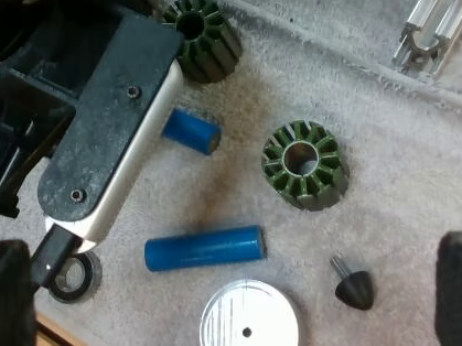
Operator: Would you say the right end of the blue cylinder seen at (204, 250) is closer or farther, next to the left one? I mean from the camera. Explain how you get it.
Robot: Ends: right (263, 242); left (144, 257)
Axis, left to right (right, down, forward): (0.96, -0.15, -0.24)
Result: closer
